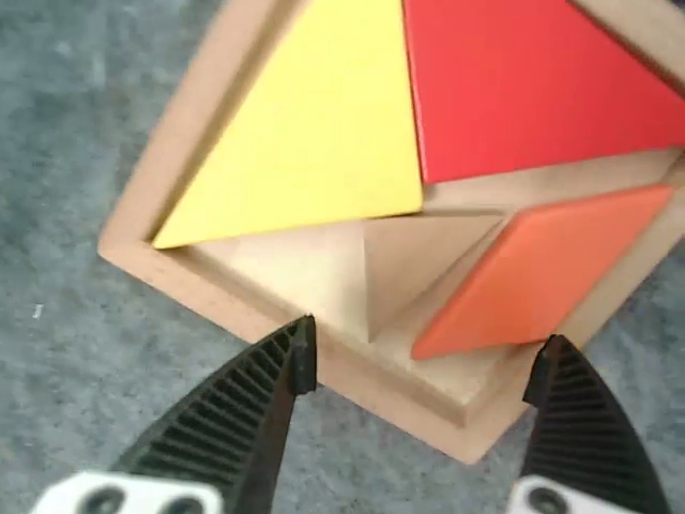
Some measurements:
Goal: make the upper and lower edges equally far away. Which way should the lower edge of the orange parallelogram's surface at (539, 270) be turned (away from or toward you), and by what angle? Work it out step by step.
Normal (right, down, forward): [-0.03, 0.34, -0.94]
Result: turn it toward me by 22°
